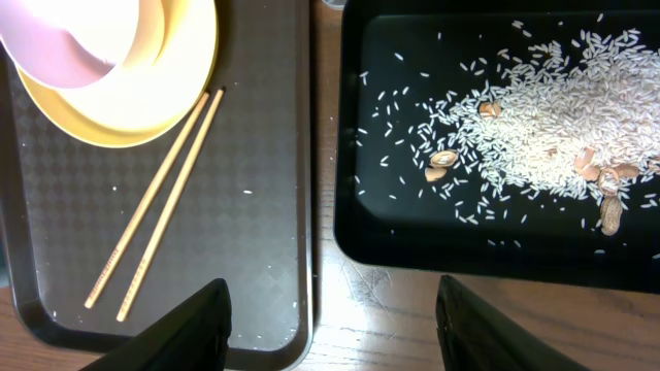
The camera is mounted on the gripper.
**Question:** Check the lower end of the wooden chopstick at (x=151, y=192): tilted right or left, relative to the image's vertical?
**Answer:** left

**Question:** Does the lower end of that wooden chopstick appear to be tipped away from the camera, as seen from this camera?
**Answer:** yes

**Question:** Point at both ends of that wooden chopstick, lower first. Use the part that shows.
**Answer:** (x=87, y=307) and (x=206, y=93)

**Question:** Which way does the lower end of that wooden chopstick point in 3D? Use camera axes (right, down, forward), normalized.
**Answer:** (-0.56, 0.80, 0.21)

